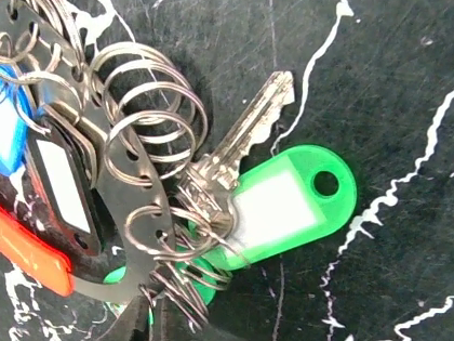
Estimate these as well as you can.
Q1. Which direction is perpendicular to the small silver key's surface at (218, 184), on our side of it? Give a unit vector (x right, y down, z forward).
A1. [-0.31, 0.19, -0.93]

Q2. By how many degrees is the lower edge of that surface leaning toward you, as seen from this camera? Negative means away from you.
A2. -13

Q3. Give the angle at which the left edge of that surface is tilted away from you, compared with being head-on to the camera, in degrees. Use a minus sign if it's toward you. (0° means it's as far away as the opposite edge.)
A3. 20

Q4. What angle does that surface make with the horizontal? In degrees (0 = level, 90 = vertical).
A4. 13 deg

